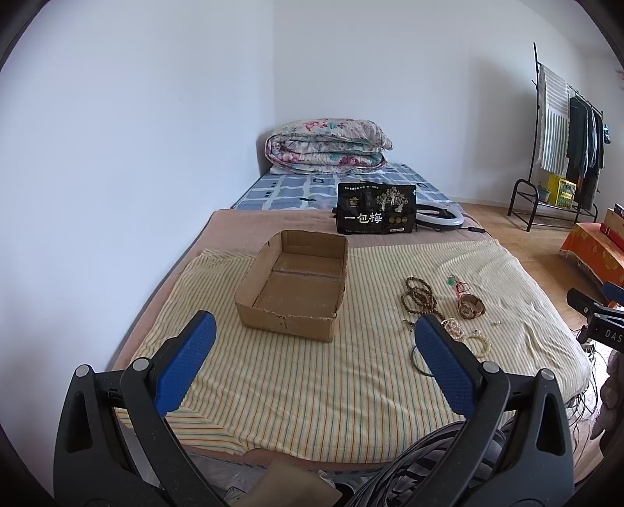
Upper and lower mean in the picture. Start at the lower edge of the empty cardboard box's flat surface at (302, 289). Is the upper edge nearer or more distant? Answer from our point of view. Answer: More distant.
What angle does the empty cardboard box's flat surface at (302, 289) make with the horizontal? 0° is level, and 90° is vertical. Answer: 1°.
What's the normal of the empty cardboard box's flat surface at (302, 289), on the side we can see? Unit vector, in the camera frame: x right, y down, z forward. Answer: x=-0.01, y=-0.84, z=-0.55
